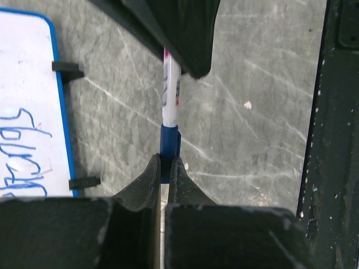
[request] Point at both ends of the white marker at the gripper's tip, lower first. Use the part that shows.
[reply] (169, 127) and (173, 49)
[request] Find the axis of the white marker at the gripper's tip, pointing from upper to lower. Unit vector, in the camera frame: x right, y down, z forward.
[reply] (-0.06, 0.93, 0.37)
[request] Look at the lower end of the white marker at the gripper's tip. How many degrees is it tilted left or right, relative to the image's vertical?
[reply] 3 deg left
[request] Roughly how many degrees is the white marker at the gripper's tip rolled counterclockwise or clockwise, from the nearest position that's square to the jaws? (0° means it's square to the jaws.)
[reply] 4 deg clockwise
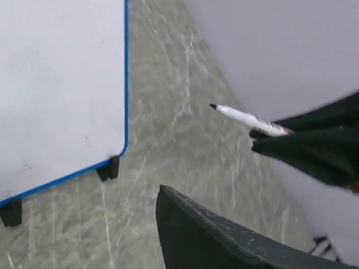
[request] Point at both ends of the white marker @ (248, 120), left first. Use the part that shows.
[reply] (210, 104) and (289, 137)
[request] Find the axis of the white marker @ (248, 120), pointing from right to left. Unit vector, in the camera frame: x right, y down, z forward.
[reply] (-0.82, -0.33, -0.47)
